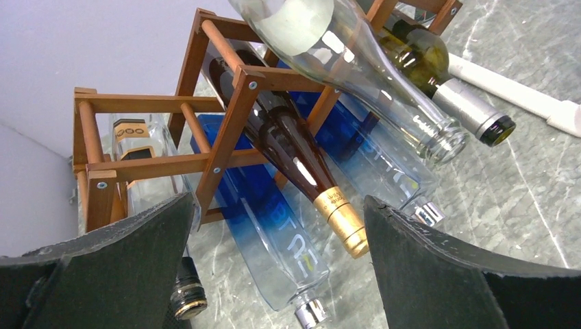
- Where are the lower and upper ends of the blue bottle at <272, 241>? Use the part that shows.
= <316, 325> and <233, 166>
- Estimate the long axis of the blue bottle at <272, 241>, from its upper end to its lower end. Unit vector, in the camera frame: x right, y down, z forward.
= x=0.46, y=0.66, z=-0.59
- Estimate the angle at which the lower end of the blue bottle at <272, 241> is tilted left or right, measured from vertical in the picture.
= Right by 28°.
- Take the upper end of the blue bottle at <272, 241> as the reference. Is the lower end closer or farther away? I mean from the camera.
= Closer.
